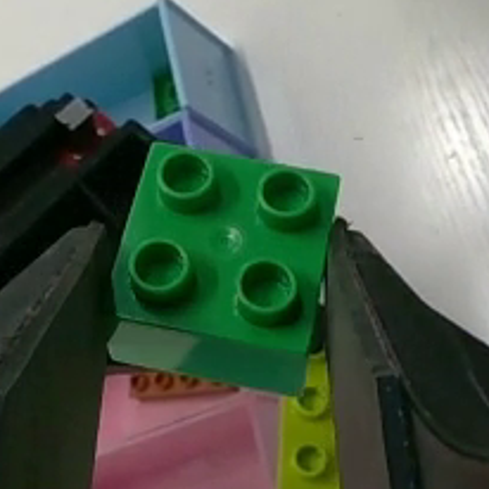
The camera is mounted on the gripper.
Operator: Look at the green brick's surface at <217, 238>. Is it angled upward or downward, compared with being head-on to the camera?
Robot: up
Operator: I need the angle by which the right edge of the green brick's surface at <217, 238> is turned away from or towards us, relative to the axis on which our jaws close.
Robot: 2 degrees away
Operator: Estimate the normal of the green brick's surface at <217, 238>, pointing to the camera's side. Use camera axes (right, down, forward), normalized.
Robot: x=0.02, y=-0.40, z=-0.92
